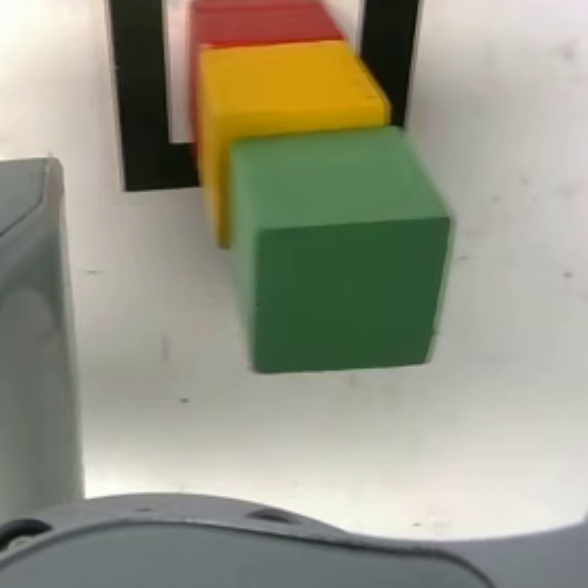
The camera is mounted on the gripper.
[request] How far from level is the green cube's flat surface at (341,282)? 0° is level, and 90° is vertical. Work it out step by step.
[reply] Normal (right, down, forward): x=0.17, y=0.61, z=-0.77
Up: x=0.17, y=0.61, z=-0.77
Result: 0 degrees
